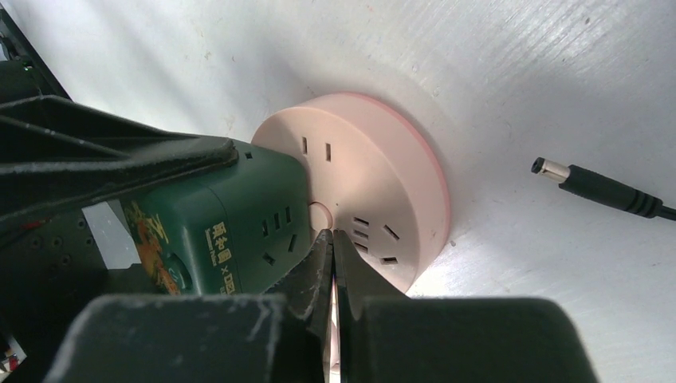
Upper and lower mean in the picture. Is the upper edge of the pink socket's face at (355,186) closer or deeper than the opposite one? Closer.
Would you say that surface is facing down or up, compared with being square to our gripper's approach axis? Up.
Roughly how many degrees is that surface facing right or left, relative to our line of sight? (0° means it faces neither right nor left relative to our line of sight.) 39 degrees left.
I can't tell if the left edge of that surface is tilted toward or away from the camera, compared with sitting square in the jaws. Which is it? Away.
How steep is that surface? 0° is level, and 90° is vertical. 0 degrees.
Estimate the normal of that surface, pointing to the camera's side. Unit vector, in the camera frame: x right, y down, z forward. (-0.62, 0.38, -0.69)
